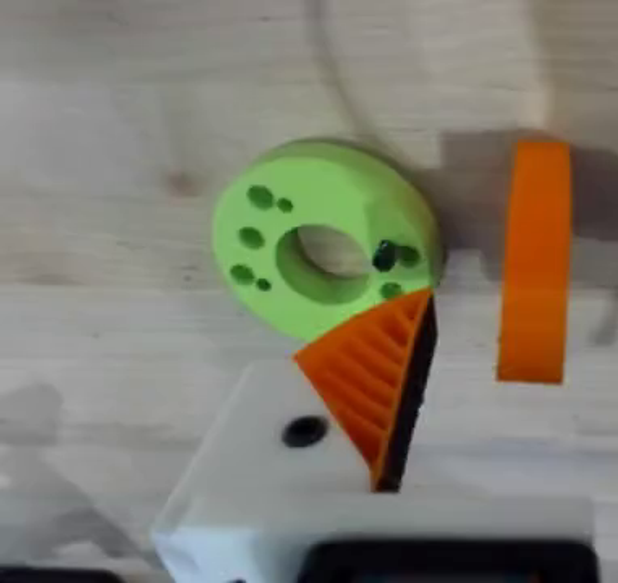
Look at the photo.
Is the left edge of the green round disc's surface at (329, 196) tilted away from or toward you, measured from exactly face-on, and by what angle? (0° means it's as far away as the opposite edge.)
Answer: away by 20°
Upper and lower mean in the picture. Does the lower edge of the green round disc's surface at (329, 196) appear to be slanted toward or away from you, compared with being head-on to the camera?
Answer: away
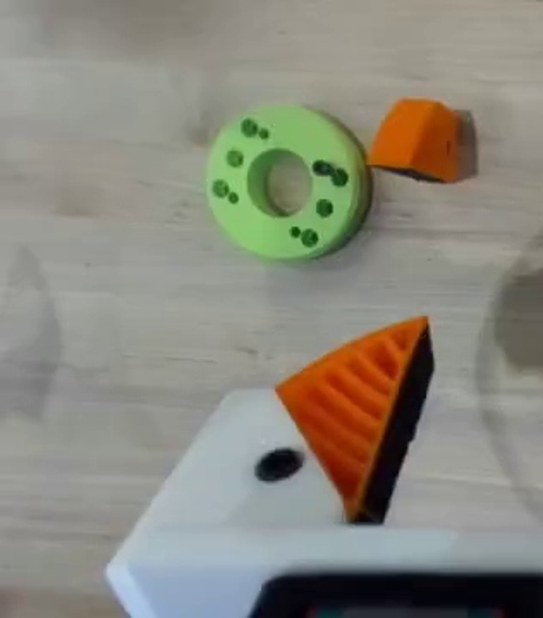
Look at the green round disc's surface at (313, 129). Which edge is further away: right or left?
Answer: left
